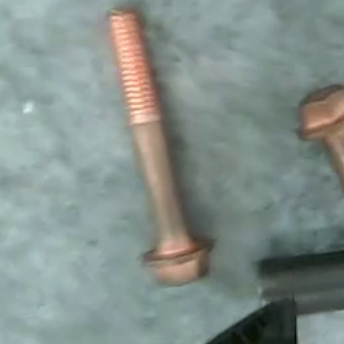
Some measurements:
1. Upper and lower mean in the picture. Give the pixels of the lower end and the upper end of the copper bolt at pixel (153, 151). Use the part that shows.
(182, 283) and (121, 9)
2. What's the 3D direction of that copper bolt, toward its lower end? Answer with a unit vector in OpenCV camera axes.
[0.19, 0.97, 0.12]
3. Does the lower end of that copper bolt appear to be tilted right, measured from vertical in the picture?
yes
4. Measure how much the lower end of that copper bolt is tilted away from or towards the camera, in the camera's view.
away from the camera by 5 degrees
